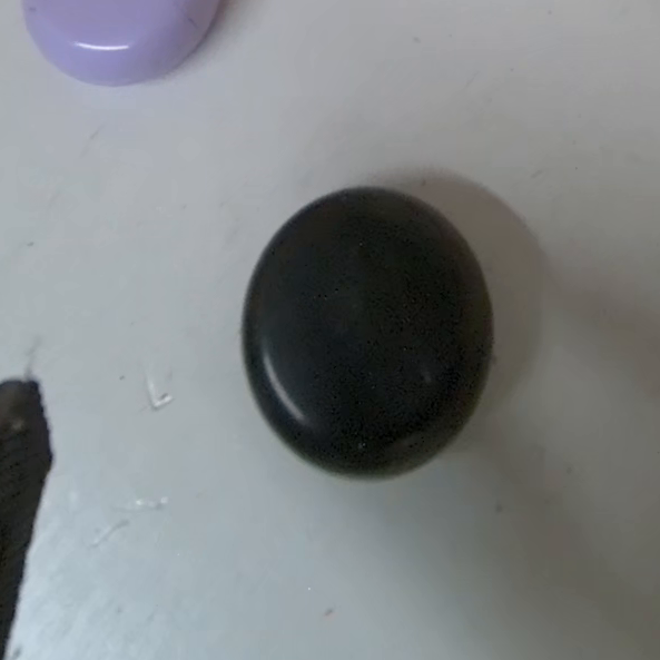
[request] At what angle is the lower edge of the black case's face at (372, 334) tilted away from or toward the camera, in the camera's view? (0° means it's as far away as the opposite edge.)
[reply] away from the camera by 1 degree
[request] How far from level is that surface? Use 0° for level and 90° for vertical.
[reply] 3 degrees
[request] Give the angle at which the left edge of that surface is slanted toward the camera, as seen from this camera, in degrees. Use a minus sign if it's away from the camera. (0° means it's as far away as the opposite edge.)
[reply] -7
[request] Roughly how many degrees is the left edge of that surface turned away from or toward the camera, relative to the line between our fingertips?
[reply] away from the camera by 7 degrees
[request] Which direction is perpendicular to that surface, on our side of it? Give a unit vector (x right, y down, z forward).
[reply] (-0.18, 0.01, -0.98)
